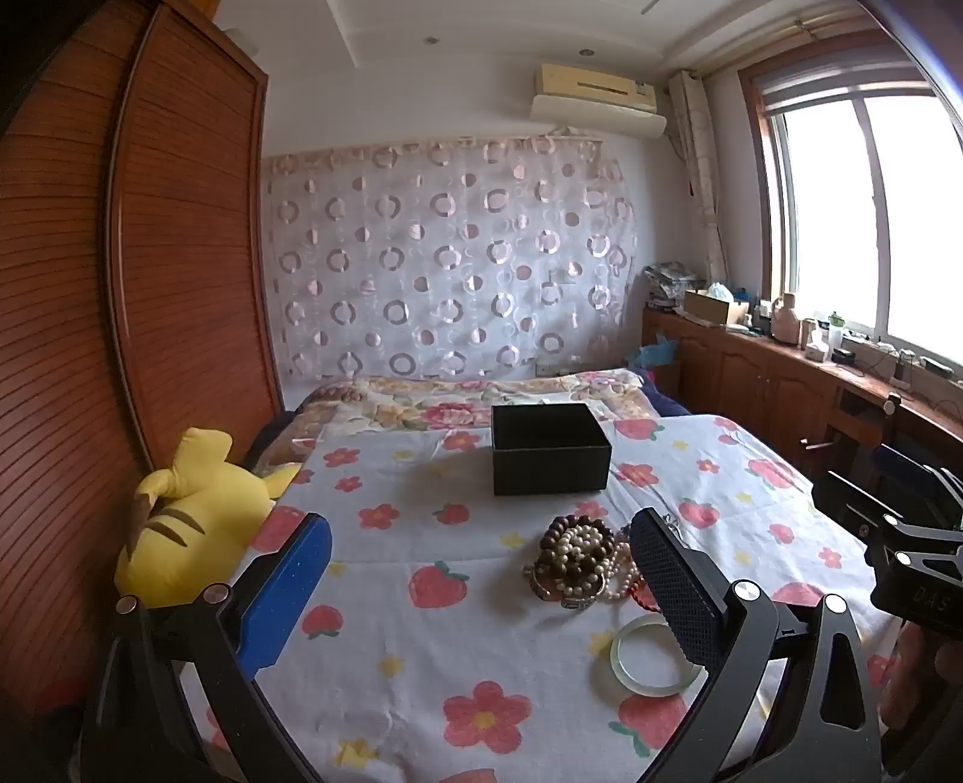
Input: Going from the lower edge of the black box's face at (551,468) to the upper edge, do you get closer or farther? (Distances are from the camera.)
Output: closer
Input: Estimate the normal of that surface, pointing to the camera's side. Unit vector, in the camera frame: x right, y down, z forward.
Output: x=-0.02, y=0.34, z=-0.94
